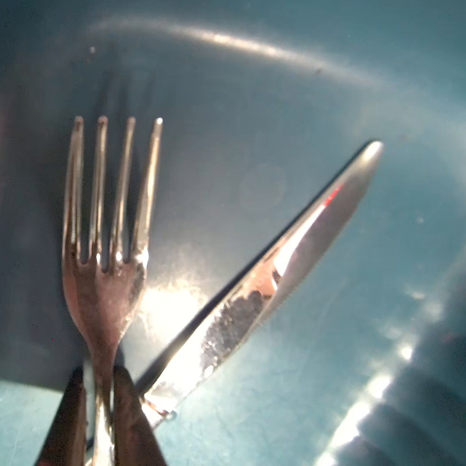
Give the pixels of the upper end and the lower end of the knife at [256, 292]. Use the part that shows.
[393, 148] and [142, 412]
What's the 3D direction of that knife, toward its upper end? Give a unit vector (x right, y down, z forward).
x=0.65, y=-0.76, z=-0.01
